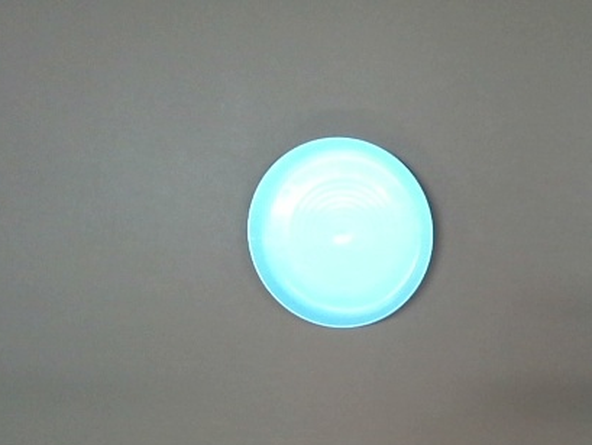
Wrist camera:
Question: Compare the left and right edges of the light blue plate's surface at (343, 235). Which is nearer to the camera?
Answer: The right edge

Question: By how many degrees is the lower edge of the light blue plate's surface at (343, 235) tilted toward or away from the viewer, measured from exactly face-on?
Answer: 1° away from the viewer

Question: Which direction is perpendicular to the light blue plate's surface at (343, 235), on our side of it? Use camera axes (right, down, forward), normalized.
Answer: x=-0.28, y=0.00, z=-0.96

